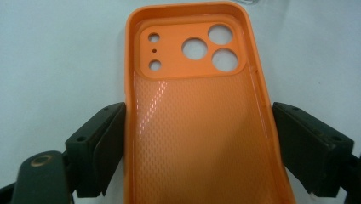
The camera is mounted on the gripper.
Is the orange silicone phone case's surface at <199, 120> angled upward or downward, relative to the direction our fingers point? Up.
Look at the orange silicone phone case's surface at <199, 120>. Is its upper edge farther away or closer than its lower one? Farther away.
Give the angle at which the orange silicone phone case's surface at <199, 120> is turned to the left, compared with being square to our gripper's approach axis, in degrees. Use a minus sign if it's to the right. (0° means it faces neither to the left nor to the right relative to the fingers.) 0
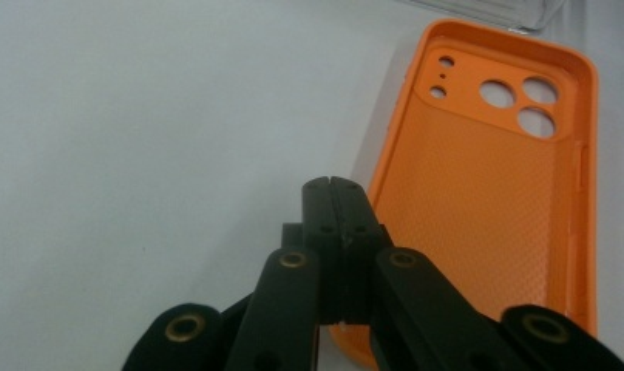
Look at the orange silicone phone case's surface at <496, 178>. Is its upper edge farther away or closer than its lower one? Farther away.
